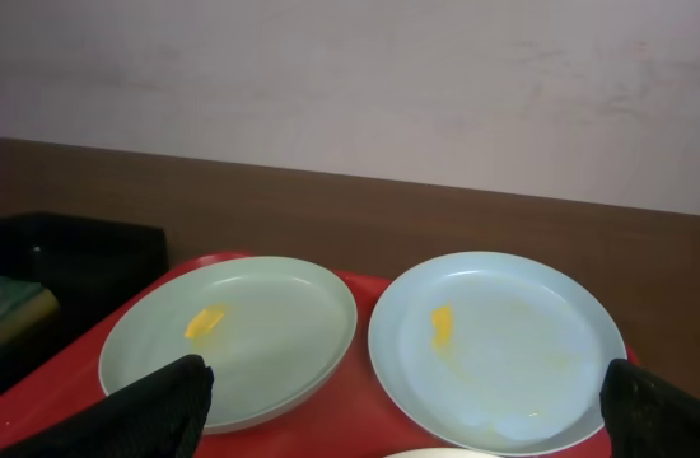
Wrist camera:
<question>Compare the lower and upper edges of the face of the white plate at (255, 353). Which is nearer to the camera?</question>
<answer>Lower</answer>
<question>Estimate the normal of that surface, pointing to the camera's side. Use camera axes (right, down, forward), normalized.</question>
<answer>[-0.04, -0.86, -0.52]</answer>
